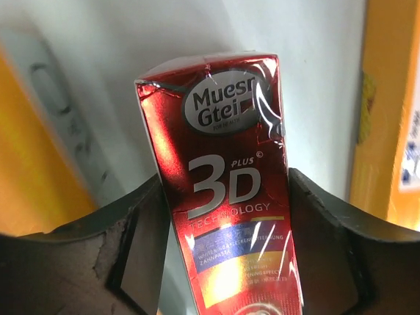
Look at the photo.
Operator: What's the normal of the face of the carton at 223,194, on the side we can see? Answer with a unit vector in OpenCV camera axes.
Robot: [0.00, 0.34, -0.94]
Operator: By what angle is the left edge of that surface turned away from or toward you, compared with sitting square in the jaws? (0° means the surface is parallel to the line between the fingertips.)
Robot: Toward by 5 deg
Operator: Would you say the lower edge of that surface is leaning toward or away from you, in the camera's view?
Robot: Away
